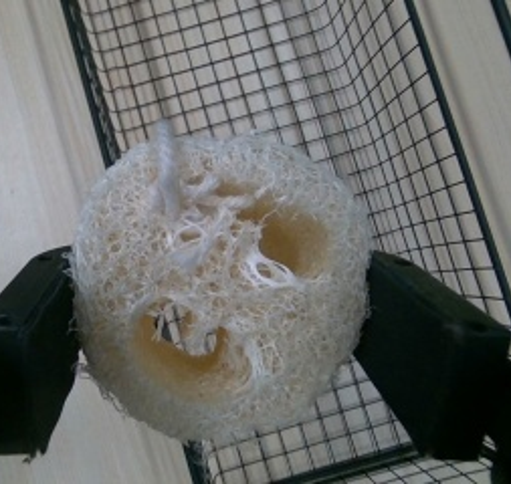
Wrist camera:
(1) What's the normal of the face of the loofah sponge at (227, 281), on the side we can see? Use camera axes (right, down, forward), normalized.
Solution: [0.25, 0.12, -0.96]
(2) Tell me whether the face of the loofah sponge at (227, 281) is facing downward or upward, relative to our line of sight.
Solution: Down
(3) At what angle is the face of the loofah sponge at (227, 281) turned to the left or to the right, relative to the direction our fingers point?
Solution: 4 degrees right
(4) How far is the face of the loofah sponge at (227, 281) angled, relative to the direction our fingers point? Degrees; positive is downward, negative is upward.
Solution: -10
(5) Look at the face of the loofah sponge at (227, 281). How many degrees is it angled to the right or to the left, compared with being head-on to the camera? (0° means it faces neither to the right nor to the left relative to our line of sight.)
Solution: 11 degrees right
